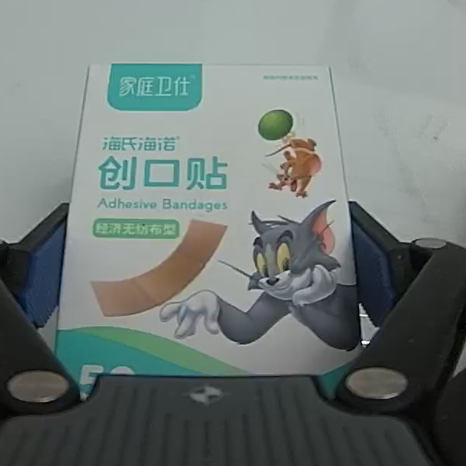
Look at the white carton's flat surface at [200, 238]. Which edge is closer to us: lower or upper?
Lower.
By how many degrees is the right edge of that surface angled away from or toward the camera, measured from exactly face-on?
0°.
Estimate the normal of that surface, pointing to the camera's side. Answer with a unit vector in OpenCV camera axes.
x=0.06, y=-0.35, z=-0.93
